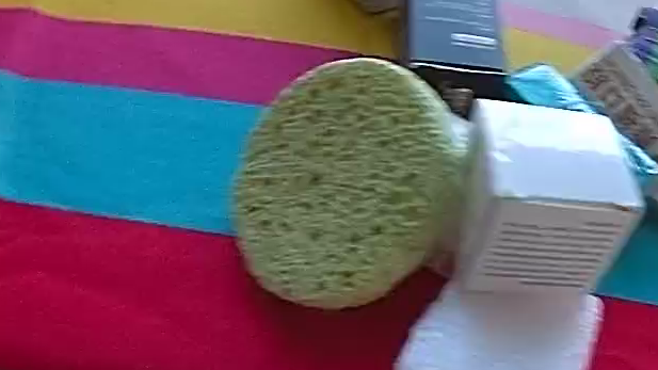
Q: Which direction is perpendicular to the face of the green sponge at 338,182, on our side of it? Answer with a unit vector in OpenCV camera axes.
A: (-0.54, -0.28, -0.79)
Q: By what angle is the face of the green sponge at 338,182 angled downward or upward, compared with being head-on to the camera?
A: 20° upward
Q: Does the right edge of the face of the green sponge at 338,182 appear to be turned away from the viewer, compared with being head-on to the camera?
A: nope
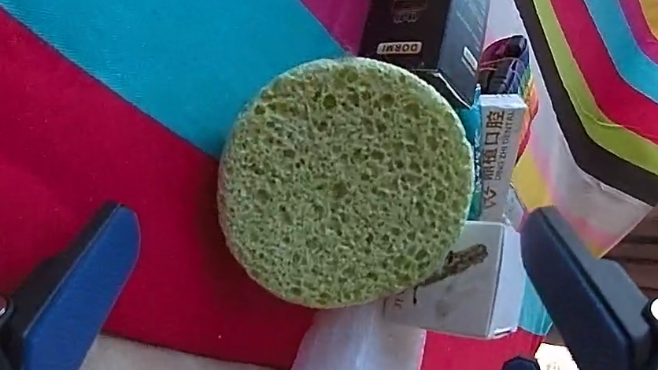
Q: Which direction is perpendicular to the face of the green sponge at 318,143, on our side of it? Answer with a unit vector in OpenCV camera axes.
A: (0.18, 0.26, -0.95)
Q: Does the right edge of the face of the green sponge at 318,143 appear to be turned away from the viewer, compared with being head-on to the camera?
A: yep
